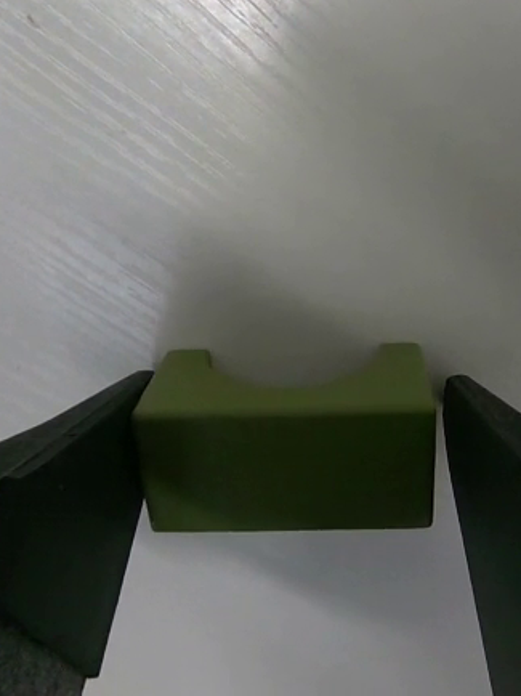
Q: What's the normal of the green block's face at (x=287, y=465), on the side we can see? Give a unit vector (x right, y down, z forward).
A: [-0.12, 0.44, -0.89]
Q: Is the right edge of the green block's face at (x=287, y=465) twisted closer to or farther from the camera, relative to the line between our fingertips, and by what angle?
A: 1° closer to the camera
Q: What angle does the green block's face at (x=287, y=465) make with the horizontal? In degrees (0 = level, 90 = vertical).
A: 1°
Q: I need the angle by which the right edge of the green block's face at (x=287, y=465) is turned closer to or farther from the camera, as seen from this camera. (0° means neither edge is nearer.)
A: 6° closer to the camera
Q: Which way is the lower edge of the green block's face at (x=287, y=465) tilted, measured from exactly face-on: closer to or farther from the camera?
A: Farther from the camera
